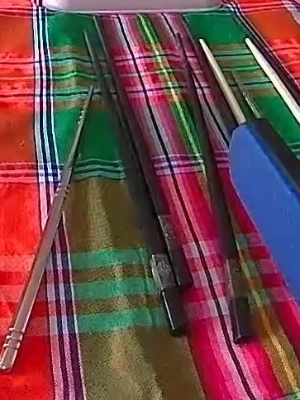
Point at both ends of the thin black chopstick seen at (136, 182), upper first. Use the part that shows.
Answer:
(88, 28) and (180, 335)
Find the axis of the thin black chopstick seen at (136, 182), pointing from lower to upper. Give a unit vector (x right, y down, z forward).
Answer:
[-0.24, -0.73, 0.64]
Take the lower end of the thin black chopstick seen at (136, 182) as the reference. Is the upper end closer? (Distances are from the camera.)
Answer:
no
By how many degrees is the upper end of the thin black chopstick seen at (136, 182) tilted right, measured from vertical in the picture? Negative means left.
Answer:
-17
